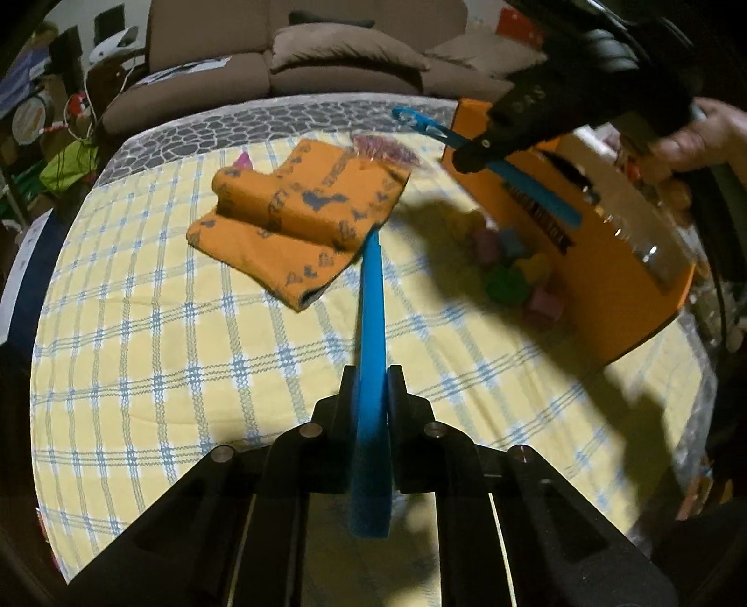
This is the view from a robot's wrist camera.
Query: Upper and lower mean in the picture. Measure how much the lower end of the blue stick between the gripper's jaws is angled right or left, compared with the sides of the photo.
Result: right by 1 degree
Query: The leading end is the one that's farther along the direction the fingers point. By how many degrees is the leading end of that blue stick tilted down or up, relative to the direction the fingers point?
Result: up by 23 degrees
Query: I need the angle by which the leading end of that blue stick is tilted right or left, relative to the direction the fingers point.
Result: 0 degrees
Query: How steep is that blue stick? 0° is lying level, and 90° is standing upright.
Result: 17 degrees
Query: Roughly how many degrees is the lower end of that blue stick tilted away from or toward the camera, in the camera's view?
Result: toward by 49 degrees
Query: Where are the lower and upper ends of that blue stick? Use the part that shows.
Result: <374, 537> and <371, 230>
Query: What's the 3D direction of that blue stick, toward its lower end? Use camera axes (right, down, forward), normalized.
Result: (0.01, 0.63, -0.78)
